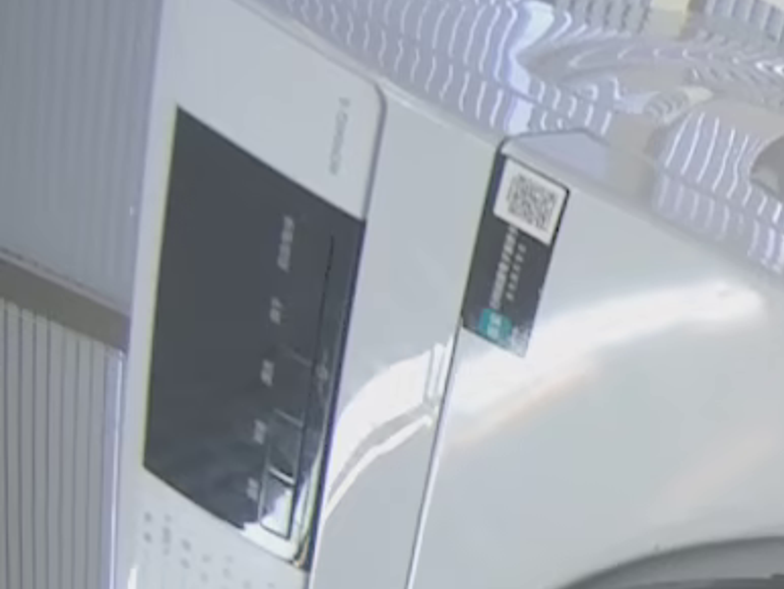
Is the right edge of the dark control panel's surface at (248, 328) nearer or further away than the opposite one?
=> Nearer.
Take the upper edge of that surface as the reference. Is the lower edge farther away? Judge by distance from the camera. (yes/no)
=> Yes.
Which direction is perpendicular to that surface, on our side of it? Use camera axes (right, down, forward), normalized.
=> [-0.71, 0.16, -0.69]
